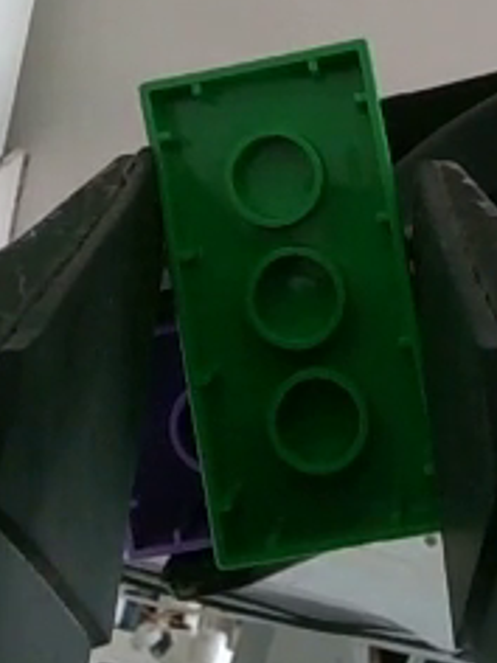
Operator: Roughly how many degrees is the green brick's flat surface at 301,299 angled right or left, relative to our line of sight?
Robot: left by 1 degree
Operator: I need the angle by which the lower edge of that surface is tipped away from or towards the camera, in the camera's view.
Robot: towards by 2 degrees
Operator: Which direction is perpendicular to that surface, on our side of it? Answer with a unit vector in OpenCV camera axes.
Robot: [-0.07, 0.00, -1.00]
